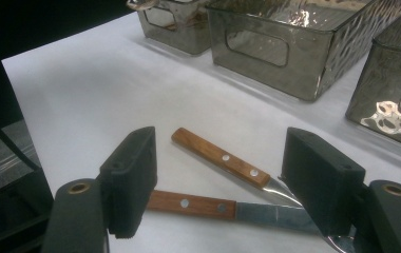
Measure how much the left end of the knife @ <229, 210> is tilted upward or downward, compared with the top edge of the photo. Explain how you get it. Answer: Ends: left <148, 198>; right <319, 222>
Result: Upward by 8 deg.
